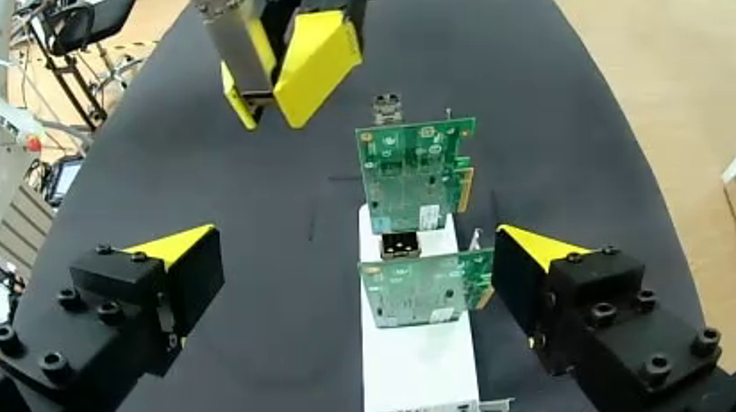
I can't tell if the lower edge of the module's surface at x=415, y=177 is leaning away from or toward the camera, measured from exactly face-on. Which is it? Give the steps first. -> Normal (right, down, forward): x=0.03, y=0.85, z=-0.53
Result: Away
